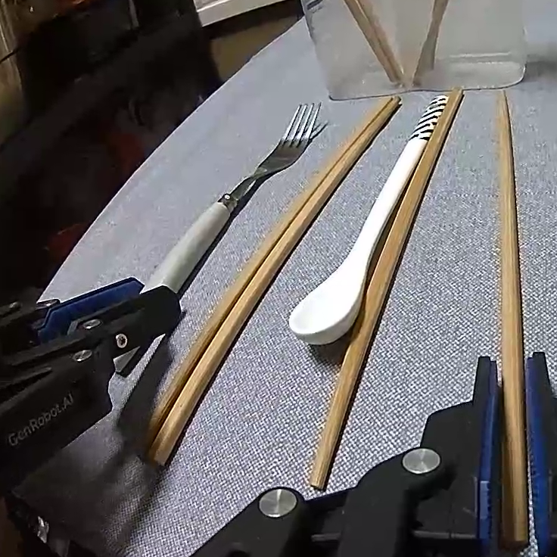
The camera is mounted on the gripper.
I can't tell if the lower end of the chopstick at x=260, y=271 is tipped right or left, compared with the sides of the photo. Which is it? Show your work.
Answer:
Ends: lower x=149, y=459; upper x=397, y=98
Result: Left.
